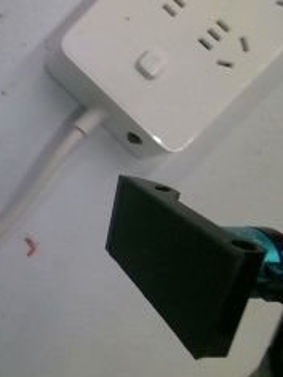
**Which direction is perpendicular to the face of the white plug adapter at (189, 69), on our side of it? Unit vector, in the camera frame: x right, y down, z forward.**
x=0.47, y=-0.01, z=-0.88

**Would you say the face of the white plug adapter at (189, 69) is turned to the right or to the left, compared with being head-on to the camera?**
Right

